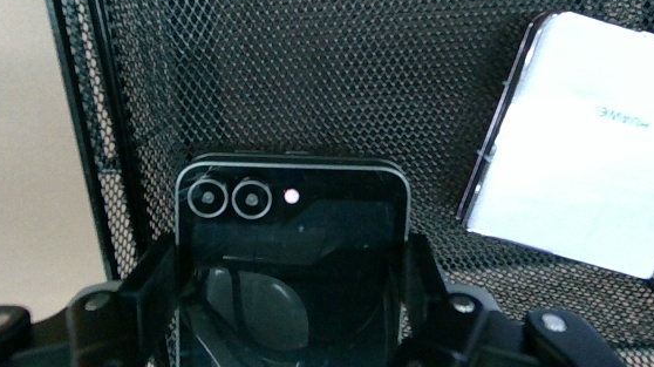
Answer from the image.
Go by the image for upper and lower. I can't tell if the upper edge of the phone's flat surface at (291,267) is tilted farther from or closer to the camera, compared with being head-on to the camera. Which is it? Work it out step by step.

Normal (right, down, forward): x=0.02, y=0.26, z=-0.96
Result: closer to the camera

